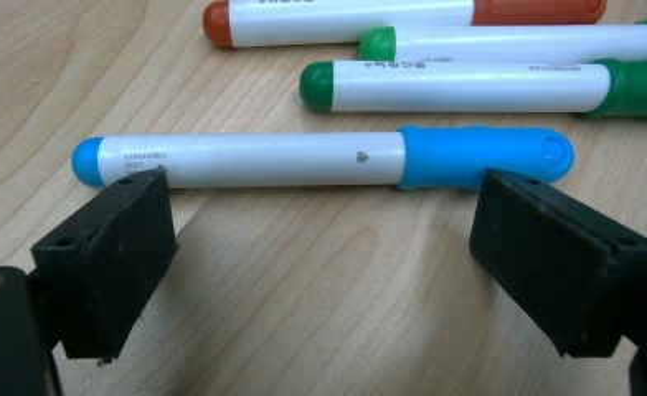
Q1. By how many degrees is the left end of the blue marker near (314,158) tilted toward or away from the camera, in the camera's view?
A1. toward by 2 deg

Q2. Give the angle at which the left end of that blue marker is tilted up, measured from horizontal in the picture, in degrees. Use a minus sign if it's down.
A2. 0

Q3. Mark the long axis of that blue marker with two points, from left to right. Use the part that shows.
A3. (71,157) and (573,159)

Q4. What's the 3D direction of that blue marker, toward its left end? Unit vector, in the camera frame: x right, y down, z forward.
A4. [-1.00, -0.01, -0.05]

